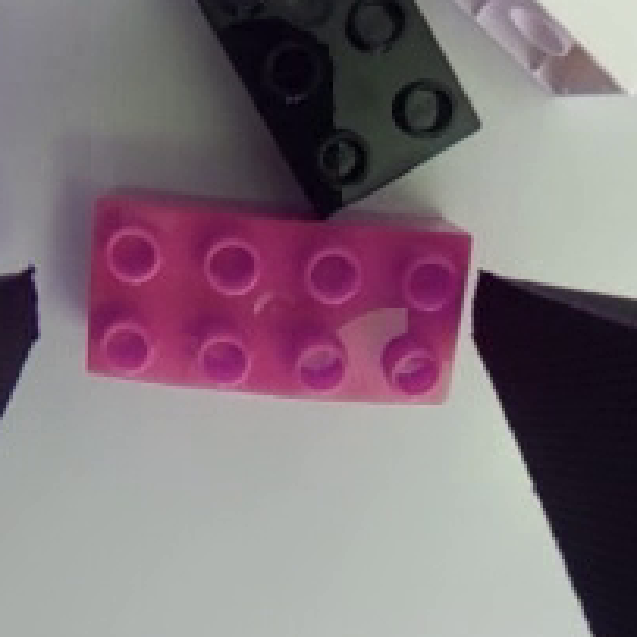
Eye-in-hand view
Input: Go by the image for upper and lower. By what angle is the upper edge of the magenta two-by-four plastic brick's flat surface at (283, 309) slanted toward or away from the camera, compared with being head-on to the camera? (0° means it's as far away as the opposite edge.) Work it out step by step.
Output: Normal (right, down, forward): [0.10, 0.21, -0.97]
Result: 11° toward
